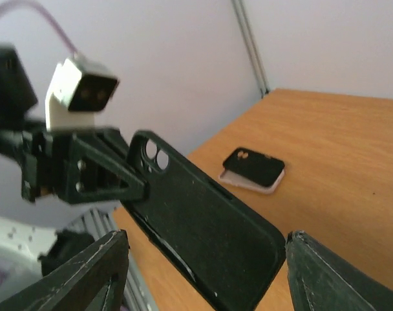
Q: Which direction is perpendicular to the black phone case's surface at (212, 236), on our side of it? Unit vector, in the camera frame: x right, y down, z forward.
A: x=-0.68, y=0.03, z=-0.73
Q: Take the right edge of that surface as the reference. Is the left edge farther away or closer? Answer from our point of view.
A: Farther away
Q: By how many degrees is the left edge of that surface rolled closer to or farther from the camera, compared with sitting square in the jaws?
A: Farther by 40 degrees
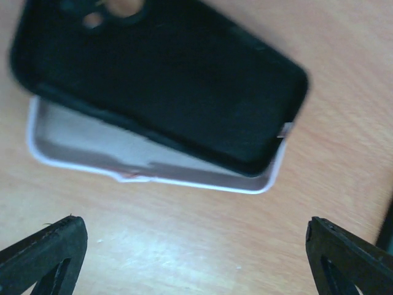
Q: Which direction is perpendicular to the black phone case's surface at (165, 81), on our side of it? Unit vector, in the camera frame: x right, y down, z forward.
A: x=0.27, y=0.25, z=-0.93
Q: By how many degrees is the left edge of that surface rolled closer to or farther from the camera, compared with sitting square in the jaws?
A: Closer by 16 degrees
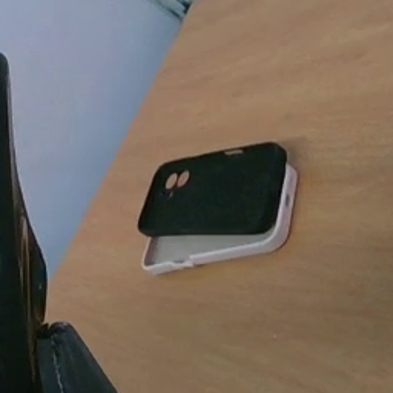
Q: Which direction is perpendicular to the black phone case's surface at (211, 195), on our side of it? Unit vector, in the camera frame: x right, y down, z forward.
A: x=-0.70, y=-0.48, z=-0.53
